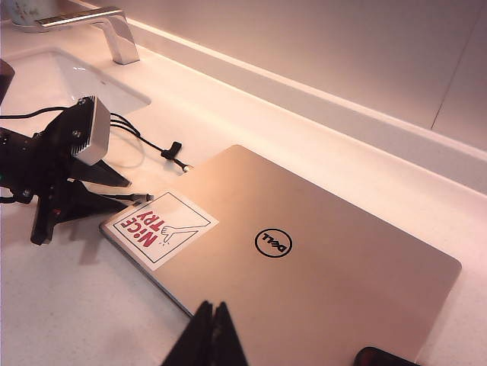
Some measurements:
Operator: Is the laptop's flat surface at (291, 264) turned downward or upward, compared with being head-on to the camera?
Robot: Up.
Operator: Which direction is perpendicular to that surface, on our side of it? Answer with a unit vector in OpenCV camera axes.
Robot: x=0.02, y=-0.76, z=-0.65
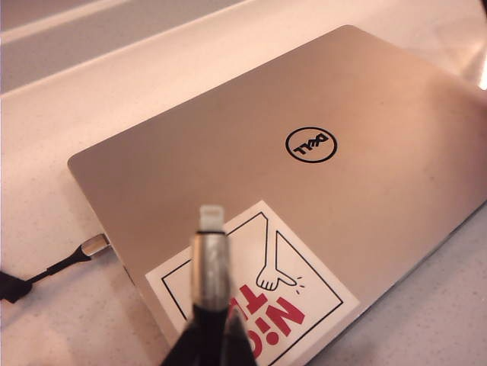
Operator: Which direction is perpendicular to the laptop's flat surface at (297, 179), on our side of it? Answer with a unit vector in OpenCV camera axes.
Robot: x=-0.06, y=-0.63, z=-0.78
